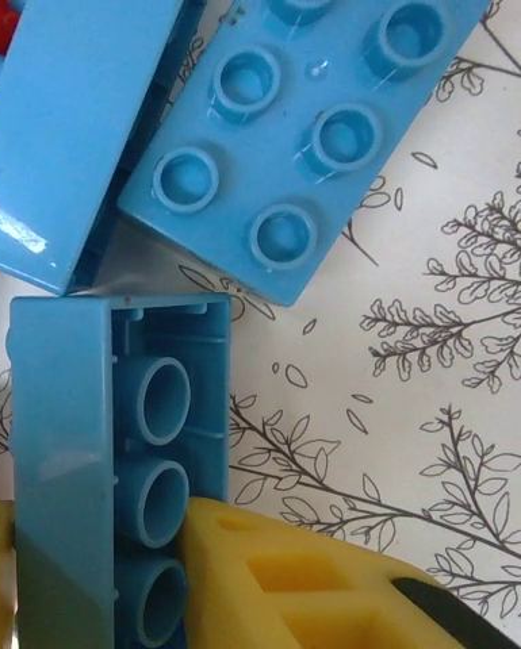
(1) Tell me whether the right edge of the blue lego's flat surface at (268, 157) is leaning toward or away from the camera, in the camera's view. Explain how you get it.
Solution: Normal (right, down, forward): x=0.25, y=0.08, z=-0.96
Result: Away from the camera
